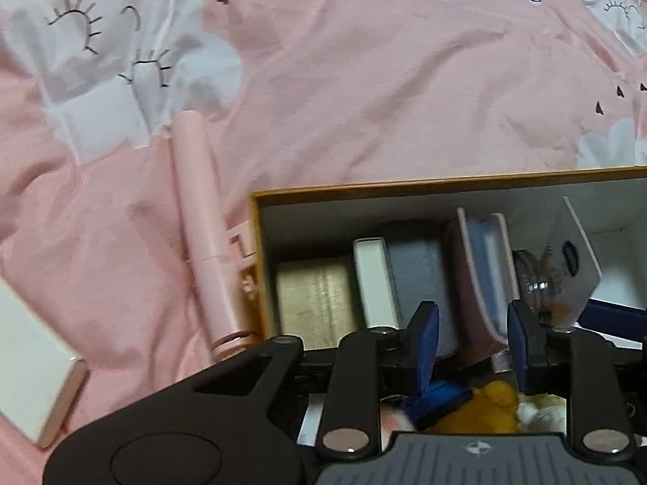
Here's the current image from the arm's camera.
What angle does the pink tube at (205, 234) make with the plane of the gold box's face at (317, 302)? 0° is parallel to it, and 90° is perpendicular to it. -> 6 degrees
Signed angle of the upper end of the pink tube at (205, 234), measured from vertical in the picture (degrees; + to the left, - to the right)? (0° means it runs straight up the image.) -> 12
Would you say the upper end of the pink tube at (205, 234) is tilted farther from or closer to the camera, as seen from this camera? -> farther from the camera
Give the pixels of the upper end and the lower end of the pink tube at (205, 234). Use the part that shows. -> (186, 110) and (237, 355)
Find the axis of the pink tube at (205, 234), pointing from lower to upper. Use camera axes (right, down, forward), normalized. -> x=-0.32, y=-0.84, z=0.44
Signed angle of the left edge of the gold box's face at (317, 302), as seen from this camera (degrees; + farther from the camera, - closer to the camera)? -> 4
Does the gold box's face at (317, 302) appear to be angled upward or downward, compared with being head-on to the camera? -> upward
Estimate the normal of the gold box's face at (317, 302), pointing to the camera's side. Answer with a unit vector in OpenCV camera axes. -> x=-0.05, y=-0.35, z=-0.93
